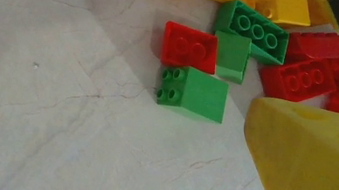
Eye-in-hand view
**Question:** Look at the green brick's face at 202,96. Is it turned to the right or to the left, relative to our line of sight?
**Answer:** to the right

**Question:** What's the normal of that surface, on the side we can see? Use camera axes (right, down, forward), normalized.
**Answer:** x=0.55, y=0.00, z=-0.84

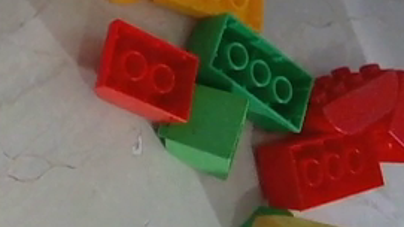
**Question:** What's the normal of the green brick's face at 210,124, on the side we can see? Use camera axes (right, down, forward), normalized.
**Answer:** x=-0.01, y=-0.33, z=-0.94

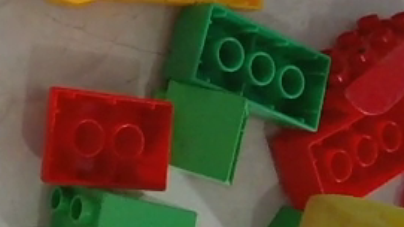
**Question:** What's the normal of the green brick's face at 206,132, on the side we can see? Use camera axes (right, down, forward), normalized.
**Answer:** x=-0.10, y=-0.14, z=-0.99

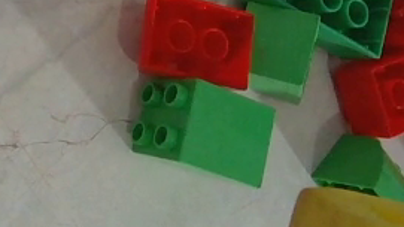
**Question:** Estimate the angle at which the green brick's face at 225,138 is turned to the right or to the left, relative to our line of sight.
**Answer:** to the right by 39°

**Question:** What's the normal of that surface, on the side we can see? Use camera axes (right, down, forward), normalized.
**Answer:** x=0.60, y=0.02, z=-0.80

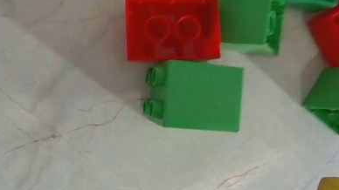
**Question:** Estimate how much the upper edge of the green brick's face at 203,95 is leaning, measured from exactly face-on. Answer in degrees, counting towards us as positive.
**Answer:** 1

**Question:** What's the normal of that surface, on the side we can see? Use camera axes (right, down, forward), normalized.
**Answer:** x=0.26, y=0.02, z=-0.97

